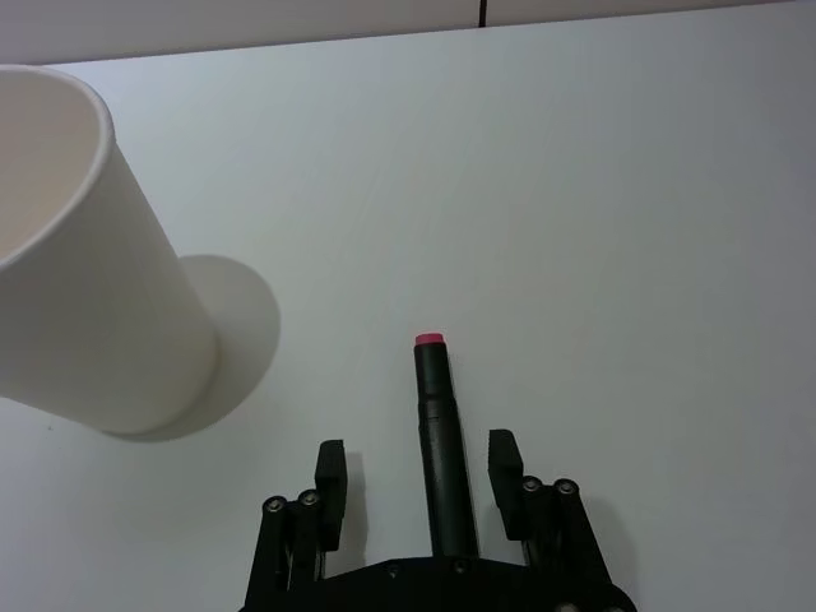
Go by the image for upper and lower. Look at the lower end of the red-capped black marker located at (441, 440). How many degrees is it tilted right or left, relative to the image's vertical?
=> right by 7°
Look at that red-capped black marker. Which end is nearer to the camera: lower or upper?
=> the lower end
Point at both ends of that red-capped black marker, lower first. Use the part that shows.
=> (455, 558) and (428, 333)
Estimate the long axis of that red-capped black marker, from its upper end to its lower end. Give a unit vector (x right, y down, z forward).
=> [0.09, 0.86, -0.51]
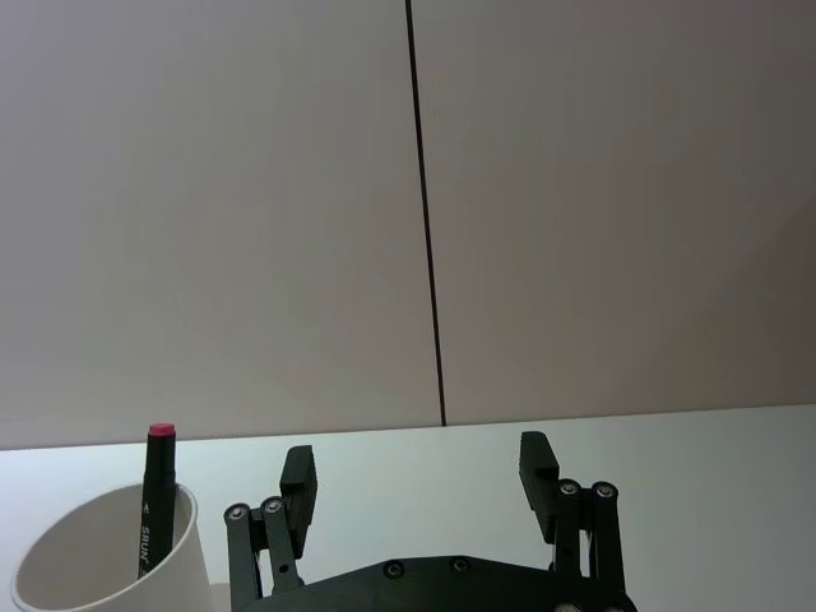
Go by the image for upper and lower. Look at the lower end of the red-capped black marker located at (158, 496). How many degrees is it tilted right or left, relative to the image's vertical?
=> left by 5°
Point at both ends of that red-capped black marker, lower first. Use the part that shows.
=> (152, 575) and (164, 423)
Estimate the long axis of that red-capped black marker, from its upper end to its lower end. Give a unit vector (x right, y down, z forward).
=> [-0.06, 1.00, -0.06]
